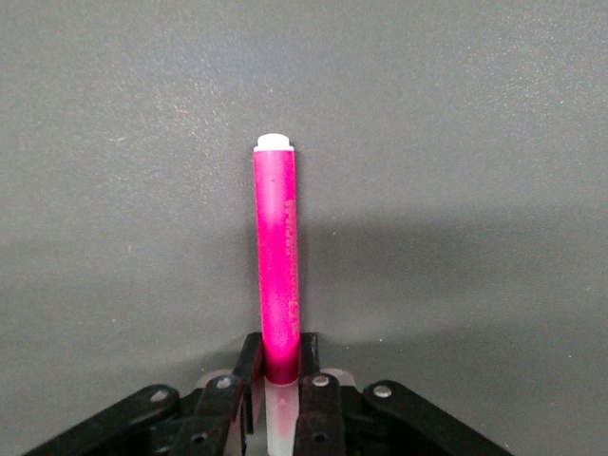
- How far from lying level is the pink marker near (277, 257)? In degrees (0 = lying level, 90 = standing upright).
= 1 degree
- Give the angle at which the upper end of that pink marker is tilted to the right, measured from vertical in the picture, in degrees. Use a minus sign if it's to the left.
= -1
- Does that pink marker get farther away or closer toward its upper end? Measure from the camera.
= Closer
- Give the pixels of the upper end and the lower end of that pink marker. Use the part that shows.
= (275, 134) and (279, 384)
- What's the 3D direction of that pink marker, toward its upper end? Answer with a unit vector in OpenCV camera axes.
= x=0.00, y=-0.99, z=-0.15
